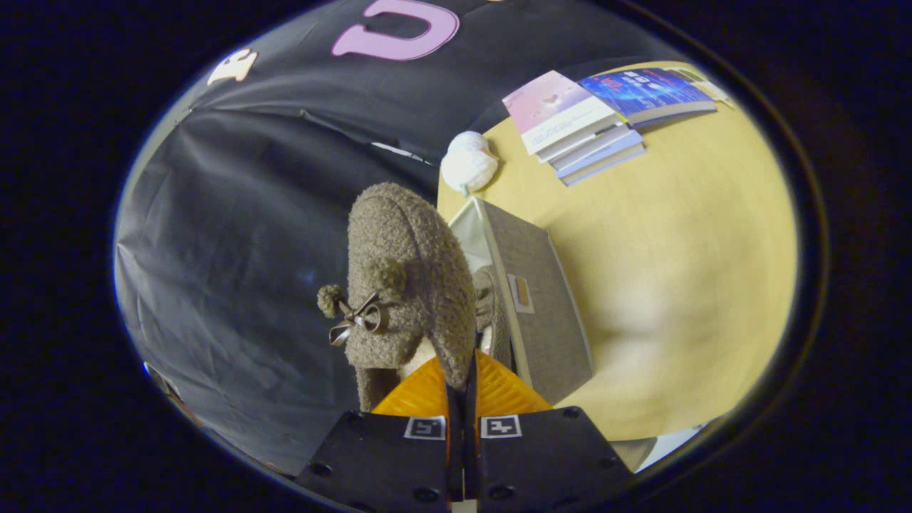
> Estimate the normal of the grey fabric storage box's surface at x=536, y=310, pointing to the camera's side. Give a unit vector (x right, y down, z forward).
(0.65, -0.46, -0.61)
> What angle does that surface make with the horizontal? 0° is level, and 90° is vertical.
86°
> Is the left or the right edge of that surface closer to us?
left
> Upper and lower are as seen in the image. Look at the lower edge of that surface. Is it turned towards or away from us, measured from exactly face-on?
towards
